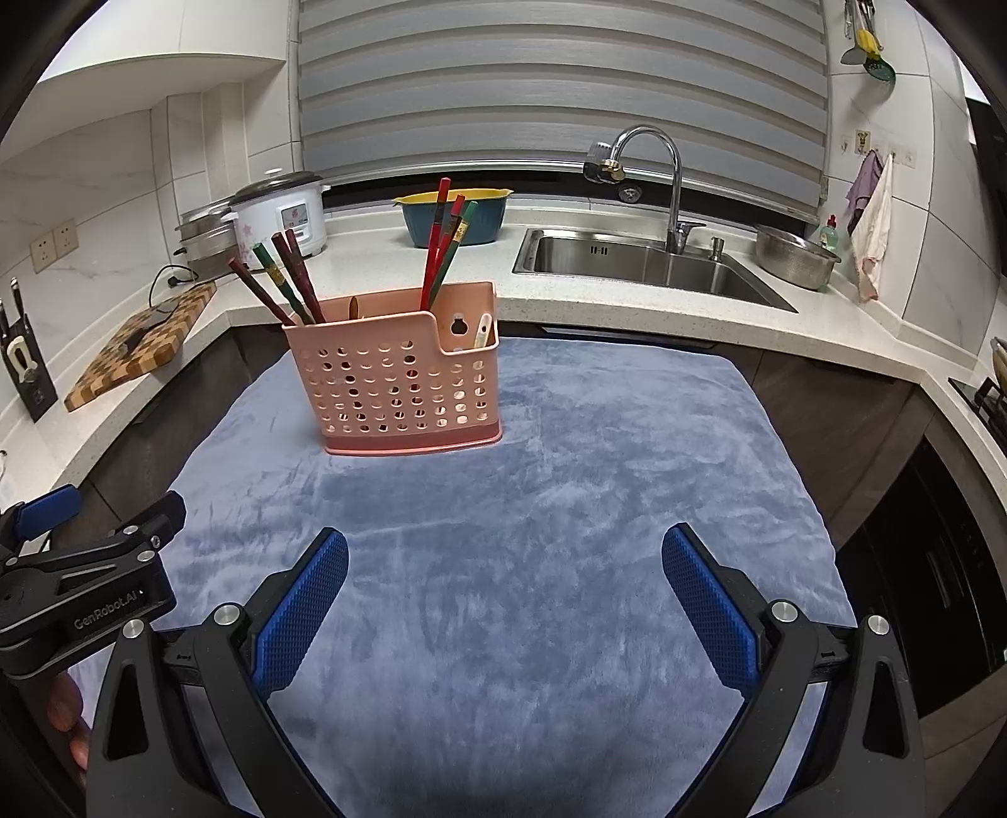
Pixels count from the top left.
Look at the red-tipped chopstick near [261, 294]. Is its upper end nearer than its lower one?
Yes
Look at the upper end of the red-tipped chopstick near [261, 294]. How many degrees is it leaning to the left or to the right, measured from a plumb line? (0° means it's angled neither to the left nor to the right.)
Left by 24 degrees
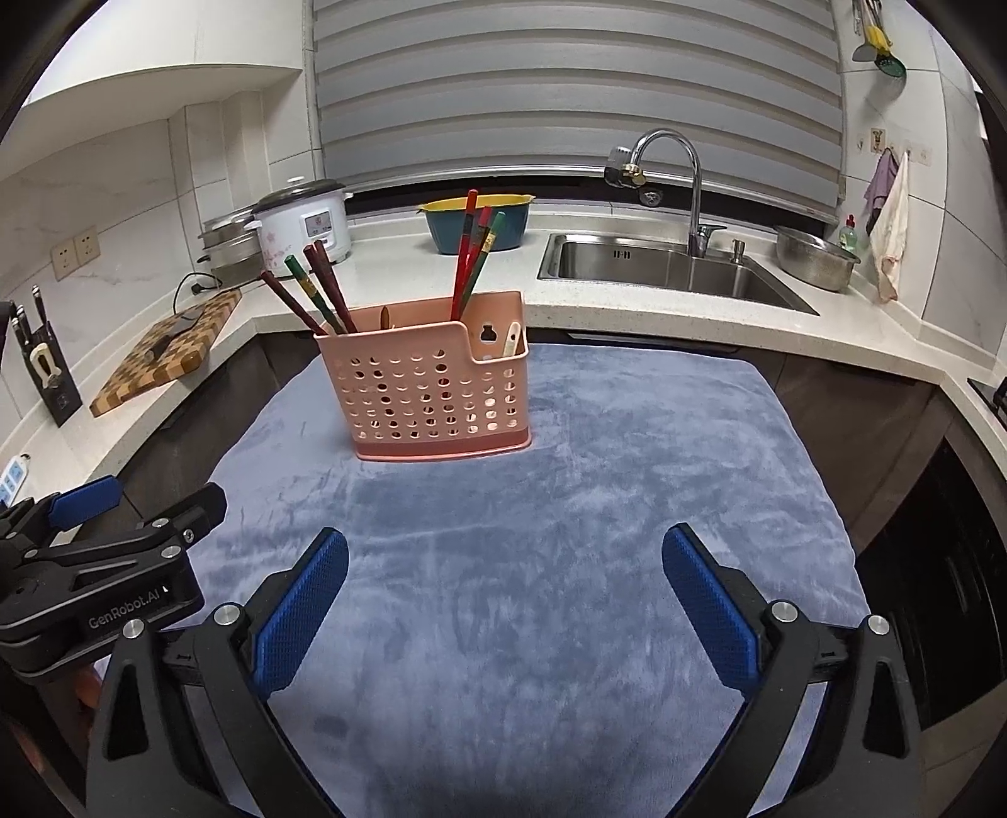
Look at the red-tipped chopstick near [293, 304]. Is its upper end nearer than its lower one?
Yes
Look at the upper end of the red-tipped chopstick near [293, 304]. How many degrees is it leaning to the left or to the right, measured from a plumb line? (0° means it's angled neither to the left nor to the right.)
Left by 25 degrees
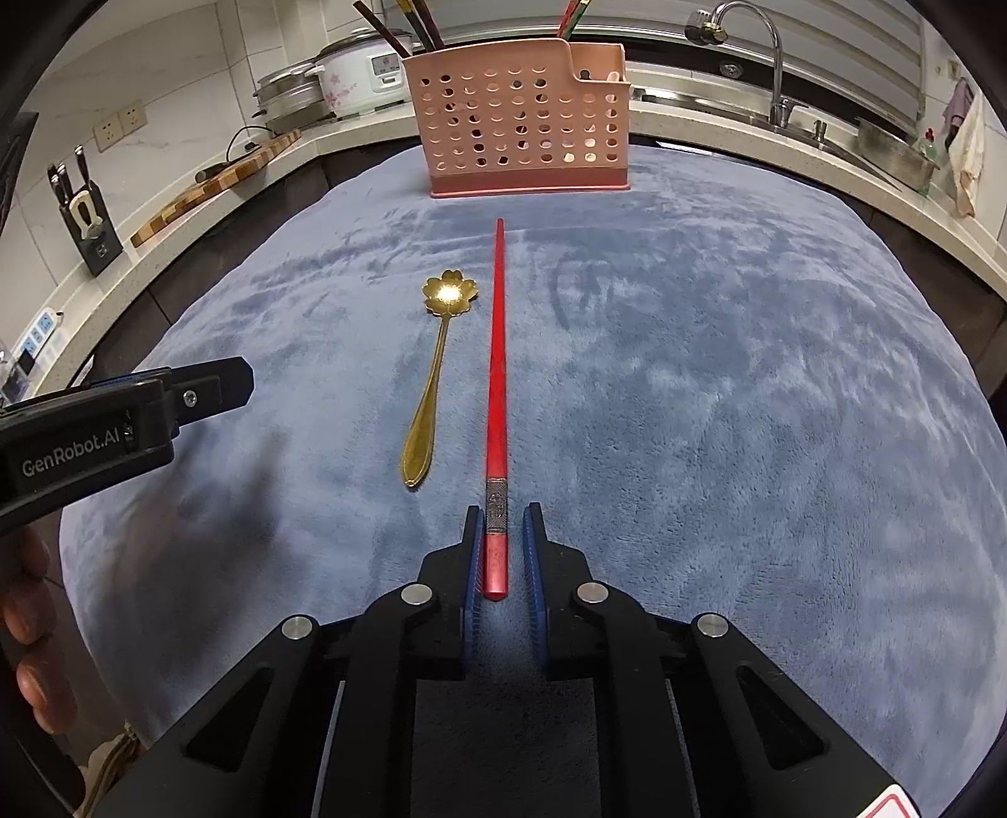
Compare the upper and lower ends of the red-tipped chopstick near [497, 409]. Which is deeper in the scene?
Upper
